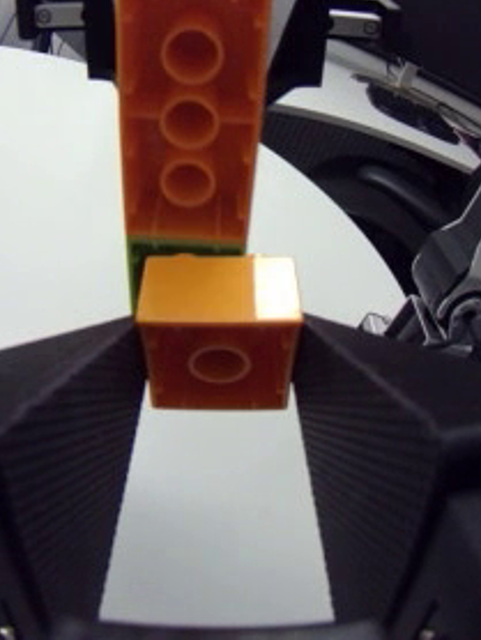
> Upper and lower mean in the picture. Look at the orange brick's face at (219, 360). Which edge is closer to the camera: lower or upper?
upper
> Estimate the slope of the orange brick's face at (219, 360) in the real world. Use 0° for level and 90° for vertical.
89 degrees
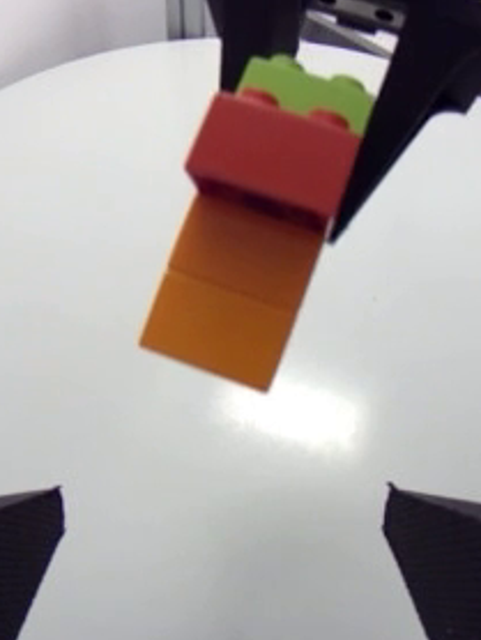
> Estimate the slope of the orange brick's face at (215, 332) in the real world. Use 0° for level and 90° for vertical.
44 degrees
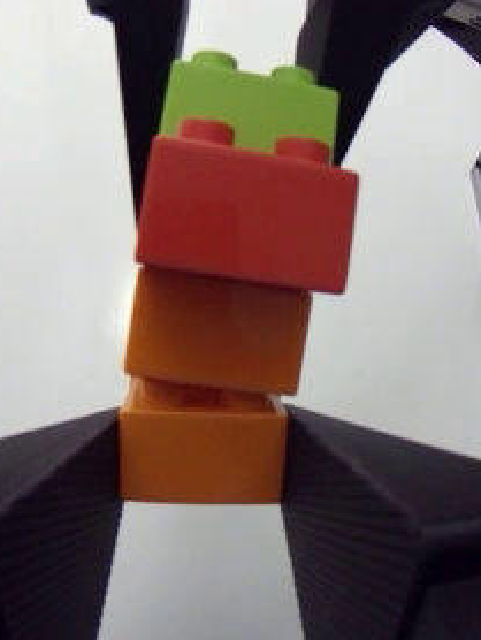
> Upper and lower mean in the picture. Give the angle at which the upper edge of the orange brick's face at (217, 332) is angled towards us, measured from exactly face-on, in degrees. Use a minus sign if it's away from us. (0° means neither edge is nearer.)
12
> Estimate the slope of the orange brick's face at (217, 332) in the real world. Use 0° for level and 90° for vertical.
42 degrees
